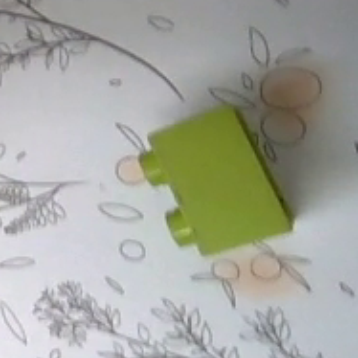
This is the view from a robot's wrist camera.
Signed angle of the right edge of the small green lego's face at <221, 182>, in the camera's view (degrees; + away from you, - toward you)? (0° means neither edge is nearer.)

-7

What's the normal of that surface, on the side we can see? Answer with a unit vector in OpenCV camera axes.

[-0.16, 0.01, -0.99]

